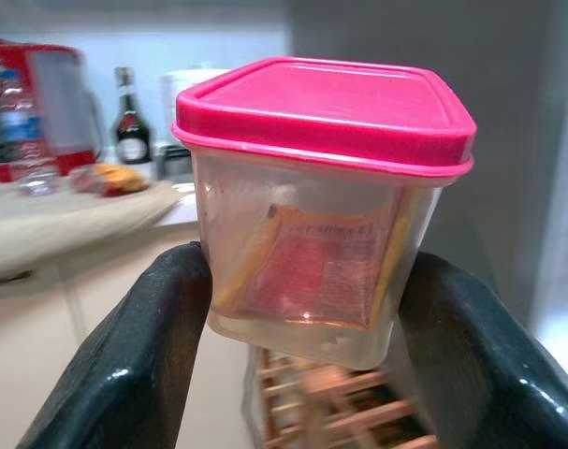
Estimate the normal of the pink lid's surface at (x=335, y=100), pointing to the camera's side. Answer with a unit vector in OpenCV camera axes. x=0.05, y=-0.87, z=-0.49
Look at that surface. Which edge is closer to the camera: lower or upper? lower
